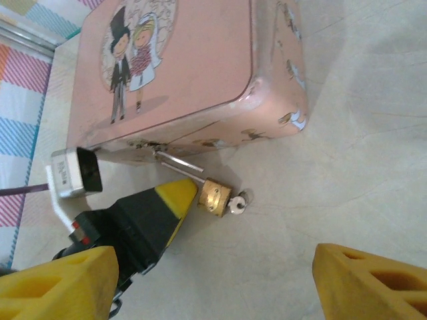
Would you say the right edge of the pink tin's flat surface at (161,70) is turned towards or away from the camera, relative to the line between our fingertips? towards
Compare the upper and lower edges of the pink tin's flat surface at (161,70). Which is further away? upper
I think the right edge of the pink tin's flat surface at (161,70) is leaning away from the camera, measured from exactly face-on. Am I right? nope
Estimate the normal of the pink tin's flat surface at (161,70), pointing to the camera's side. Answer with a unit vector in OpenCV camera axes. x=-0.62, y=-0.17, z=-0.77
